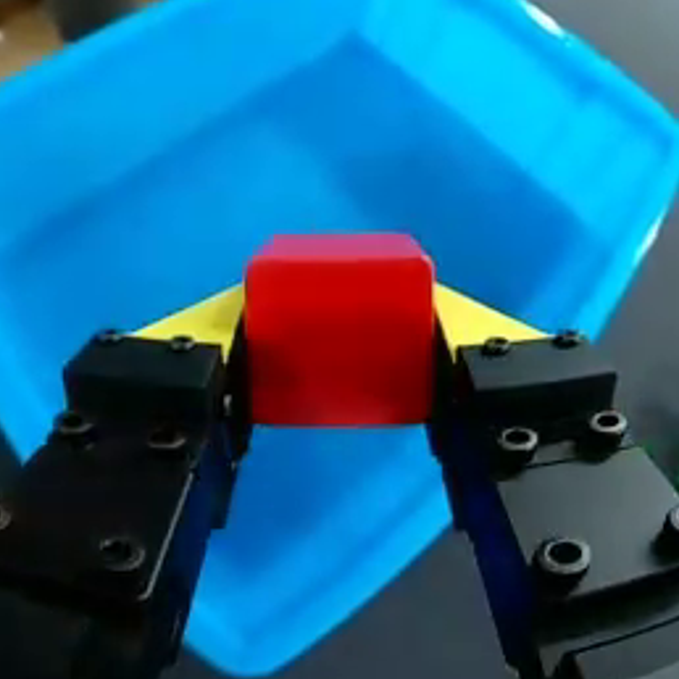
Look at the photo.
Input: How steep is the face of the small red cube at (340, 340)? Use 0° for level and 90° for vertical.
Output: 34°
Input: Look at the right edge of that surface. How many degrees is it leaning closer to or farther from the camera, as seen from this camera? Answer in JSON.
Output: {"direction": "closer", "degrees": 2}
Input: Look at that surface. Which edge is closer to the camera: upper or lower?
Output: upper
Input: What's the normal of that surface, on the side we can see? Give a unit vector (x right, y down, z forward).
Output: x=-0.04, y=0.30, z=-0.95
